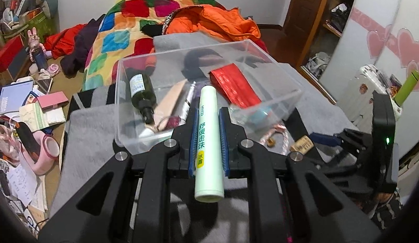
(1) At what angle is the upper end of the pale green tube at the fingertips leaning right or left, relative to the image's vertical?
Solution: 0°.
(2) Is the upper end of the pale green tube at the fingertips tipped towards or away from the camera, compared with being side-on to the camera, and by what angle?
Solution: Away by 44°.
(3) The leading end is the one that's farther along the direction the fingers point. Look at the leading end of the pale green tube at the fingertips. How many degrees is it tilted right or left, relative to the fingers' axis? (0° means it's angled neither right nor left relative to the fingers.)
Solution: 0°.
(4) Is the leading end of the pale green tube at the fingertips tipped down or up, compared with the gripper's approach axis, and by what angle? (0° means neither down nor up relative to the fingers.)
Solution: Up by 11°.
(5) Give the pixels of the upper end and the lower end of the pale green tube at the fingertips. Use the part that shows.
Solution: (208, 85) and (209, 202)
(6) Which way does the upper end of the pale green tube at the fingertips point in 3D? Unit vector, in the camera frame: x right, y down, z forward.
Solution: x=-0.01, y=-0.70, z=0.72
